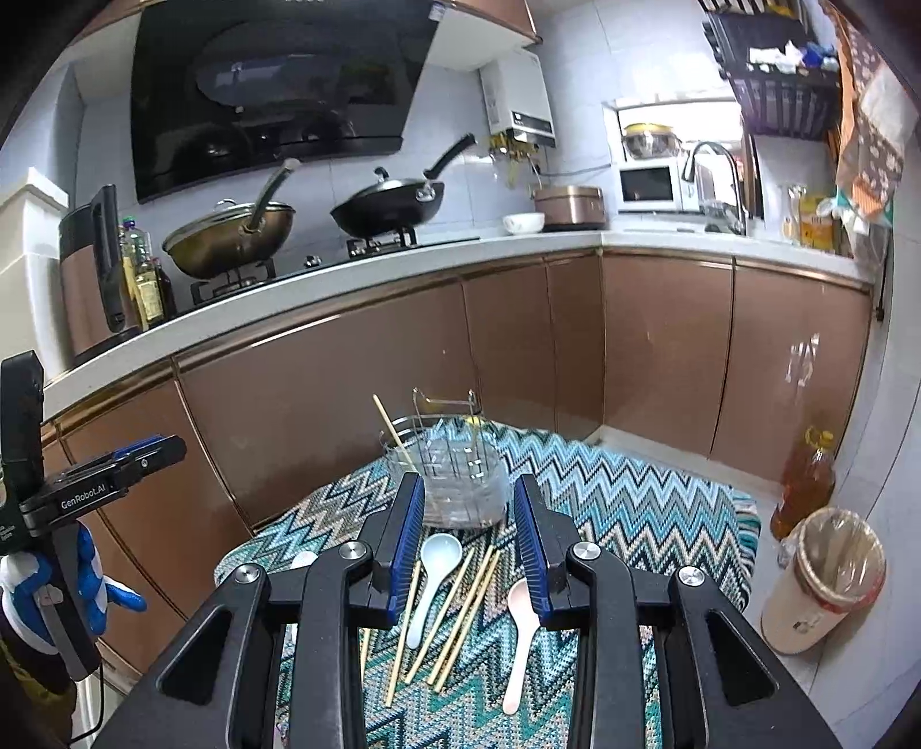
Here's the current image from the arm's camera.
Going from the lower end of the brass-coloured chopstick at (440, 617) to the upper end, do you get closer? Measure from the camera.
Nope
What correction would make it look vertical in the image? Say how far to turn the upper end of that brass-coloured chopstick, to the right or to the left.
Turn it to the left by 26°
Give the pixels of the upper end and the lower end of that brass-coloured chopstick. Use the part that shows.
(472, 549) and (406, 684)
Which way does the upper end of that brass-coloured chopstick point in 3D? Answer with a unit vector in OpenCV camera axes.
[0.35, -0.37, 0.86]
